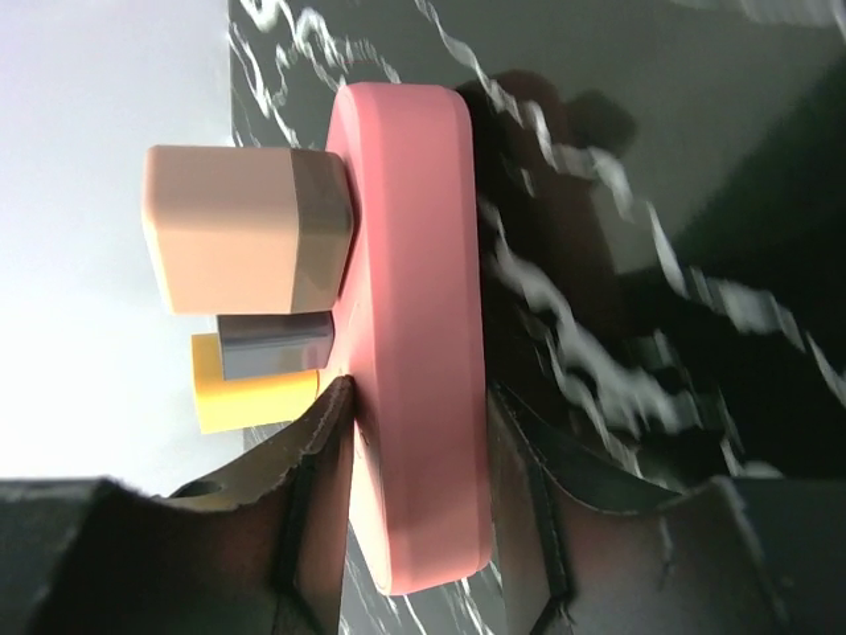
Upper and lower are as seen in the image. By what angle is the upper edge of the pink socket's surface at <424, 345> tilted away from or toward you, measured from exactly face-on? toward me by 6°
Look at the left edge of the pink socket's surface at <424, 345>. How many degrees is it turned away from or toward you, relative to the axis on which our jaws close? toward me by 15°
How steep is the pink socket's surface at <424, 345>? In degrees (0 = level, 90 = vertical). 73°
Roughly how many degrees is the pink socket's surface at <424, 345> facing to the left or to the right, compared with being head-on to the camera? to the right by 14°
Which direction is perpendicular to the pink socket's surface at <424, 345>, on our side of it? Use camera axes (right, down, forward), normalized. x=0.24, y=0.05, z=-0.97
